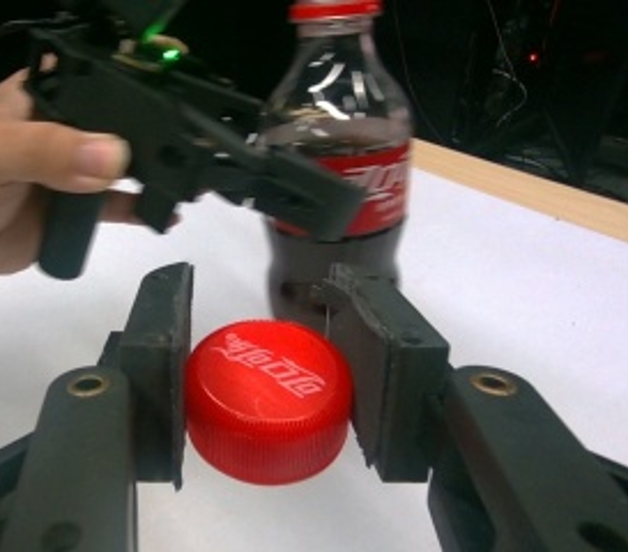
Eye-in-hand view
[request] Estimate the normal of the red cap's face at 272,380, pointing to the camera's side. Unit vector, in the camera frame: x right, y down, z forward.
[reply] (0.15, -0.80, -0.58)
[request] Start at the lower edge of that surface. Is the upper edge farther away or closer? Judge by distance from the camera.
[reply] farther away
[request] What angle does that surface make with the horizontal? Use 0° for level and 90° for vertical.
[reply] 8 degrees
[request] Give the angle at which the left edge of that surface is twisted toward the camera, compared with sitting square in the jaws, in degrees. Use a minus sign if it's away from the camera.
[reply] 2
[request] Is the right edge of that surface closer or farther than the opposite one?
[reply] farther
